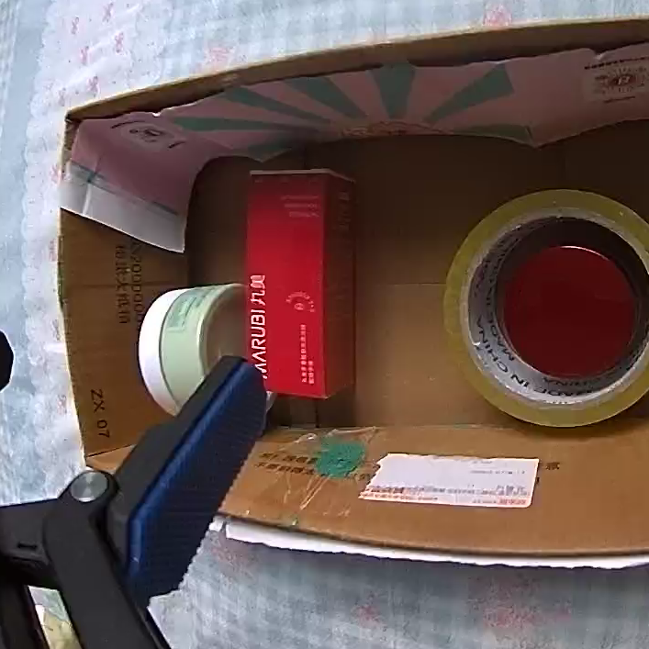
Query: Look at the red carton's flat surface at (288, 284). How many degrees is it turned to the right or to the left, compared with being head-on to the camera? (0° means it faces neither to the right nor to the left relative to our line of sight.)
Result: Left by 28 degrees.
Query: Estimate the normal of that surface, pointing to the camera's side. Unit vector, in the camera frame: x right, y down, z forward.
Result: [-0.41, 0.12, -0.91]
